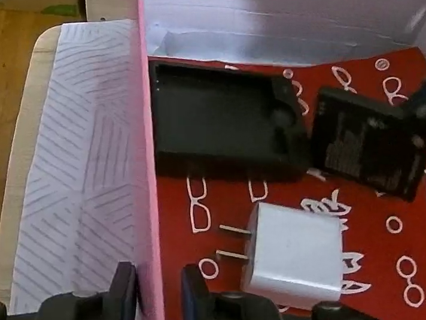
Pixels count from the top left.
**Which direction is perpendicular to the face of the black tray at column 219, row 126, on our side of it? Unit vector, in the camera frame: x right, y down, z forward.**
[0.20, -0.55, -0.81]

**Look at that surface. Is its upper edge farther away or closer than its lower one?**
Farther away

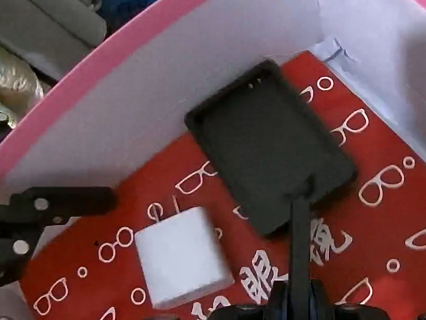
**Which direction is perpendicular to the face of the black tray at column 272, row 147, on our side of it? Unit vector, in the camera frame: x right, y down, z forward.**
[-0.35, -0.36, -0.86]

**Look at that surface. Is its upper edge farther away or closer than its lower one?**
Farther away

